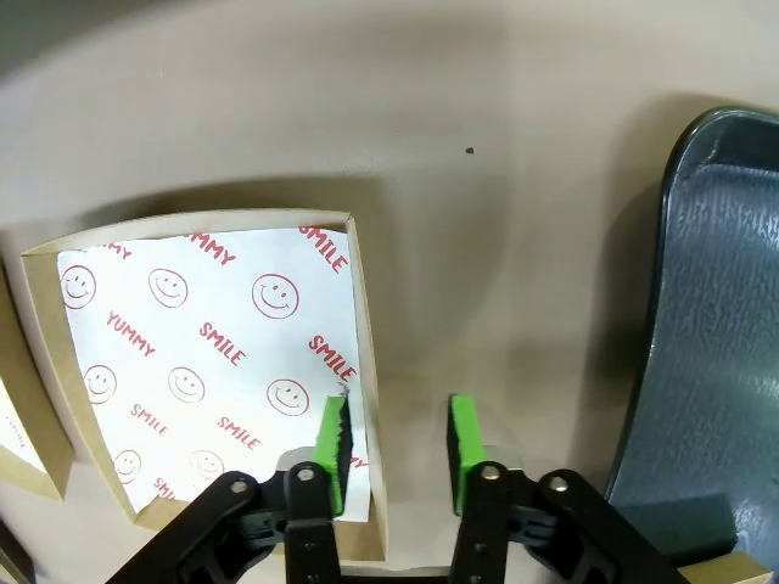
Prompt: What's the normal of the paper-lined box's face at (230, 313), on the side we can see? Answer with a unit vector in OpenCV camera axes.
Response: (-0.06, 0.38, -0.92)

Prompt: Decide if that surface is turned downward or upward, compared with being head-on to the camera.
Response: Downward

